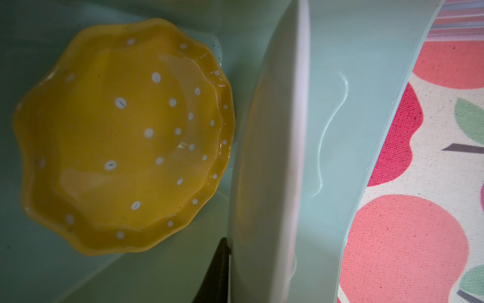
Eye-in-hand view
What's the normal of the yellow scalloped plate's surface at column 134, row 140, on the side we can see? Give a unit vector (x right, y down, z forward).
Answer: x=0.83, y=0.27, z=-0.48
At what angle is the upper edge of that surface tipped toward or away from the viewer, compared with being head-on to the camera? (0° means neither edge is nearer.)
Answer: 15° toward the viewer.
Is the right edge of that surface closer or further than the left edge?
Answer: Further.
